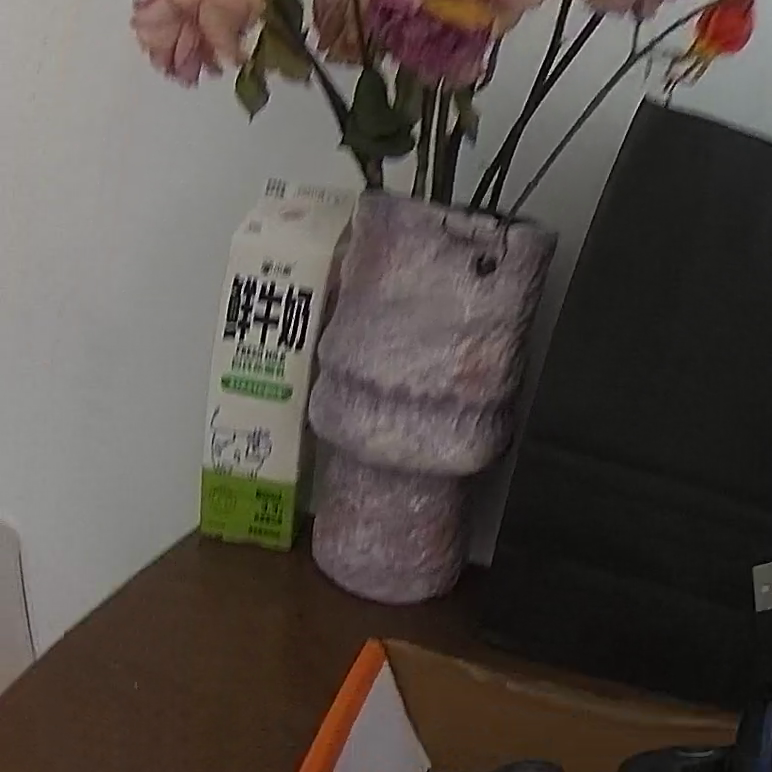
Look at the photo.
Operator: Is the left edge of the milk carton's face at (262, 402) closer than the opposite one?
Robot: No
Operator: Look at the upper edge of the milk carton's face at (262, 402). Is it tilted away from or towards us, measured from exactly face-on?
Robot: Towards
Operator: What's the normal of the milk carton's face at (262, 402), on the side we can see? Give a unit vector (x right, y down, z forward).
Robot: [-0.13, 0.22, -0.97]
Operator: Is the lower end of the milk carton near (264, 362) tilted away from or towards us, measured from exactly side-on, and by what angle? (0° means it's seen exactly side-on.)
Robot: 14 deg away
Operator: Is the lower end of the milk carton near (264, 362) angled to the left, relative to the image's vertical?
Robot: Yes
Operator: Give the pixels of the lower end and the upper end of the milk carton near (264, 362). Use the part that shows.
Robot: (243, 546) and (306, 182)
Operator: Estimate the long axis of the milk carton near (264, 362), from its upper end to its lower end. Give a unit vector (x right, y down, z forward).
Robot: [-0.19, 0.95, 0.23]
